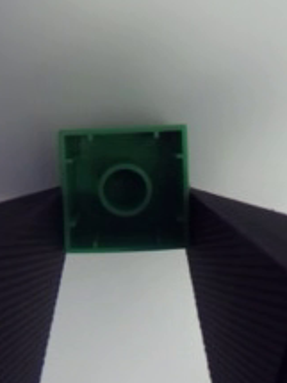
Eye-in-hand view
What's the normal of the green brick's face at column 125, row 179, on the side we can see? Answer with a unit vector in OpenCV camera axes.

[0.05, 0.14, -0.99]

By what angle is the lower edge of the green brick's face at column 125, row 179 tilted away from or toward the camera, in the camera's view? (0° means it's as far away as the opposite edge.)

6 deg away from the camera

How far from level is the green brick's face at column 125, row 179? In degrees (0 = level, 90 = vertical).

2 deg

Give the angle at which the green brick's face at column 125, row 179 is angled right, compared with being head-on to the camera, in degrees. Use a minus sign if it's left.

0

